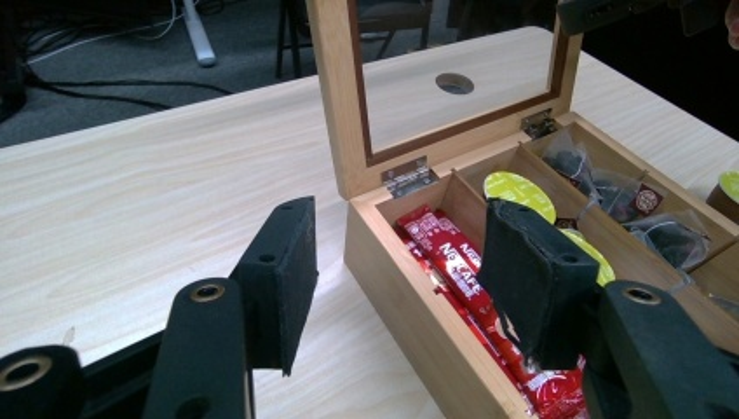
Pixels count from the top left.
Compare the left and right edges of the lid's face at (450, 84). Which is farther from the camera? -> right
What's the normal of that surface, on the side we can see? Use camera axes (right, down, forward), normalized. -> [0.50, 0.27, -0.82]
